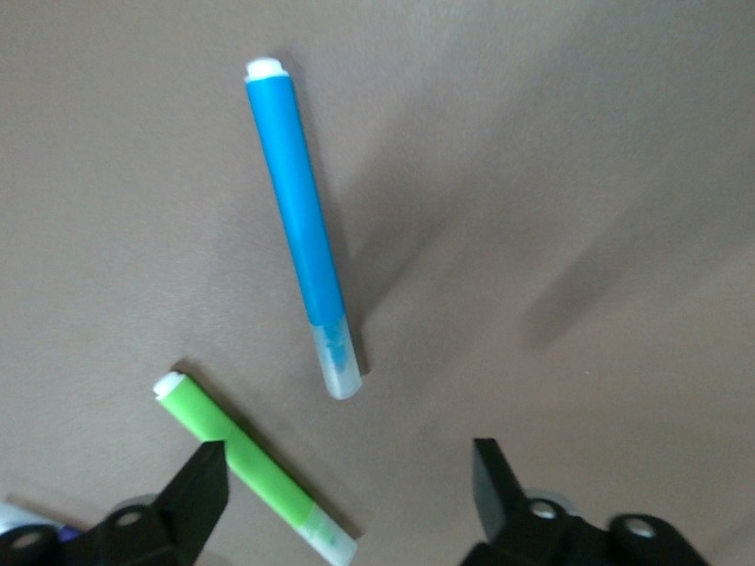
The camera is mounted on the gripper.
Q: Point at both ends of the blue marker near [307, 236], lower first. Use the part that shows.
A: [348, 397] and [262, 58]
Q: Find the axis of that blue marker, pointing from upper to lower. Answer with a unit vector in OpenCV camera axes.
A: x=0.19, y=0.92, z=0.35
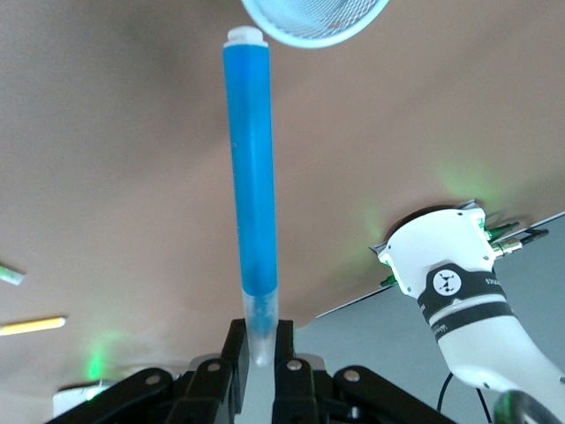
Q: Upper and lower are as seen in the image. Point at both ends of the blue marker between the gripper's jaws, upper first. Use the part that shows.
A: [244, 26] and [265, 365]
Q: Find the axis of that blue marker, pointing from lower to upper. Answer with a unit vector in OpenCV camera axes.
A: x=-0.03, y=-0.91, z=-0.41
